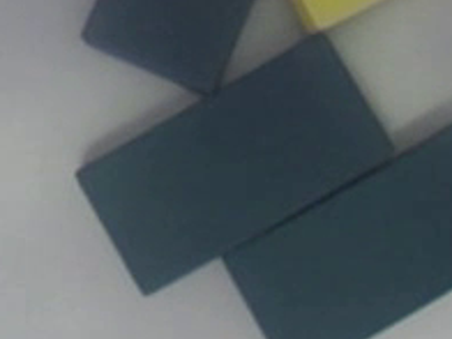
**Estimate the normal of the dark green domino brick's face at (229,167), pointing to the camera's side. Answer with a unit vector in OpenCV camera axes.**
[0.02, -0.02, -1.00]

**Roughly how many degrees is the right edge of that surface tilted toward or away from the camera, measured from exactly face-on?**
Away by 2 degrees.

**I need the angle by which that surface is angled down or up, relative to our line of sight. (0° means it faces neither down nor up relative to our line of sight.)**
Up by 1 degree.

